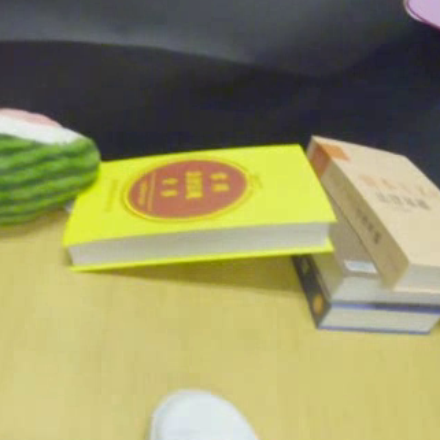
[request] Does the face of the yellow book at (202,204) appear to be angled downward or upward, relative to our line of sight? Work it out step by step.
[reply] Normal (right, down, forward): x=-0.07, y=-0.80, z=-0.60
Result: Upward.
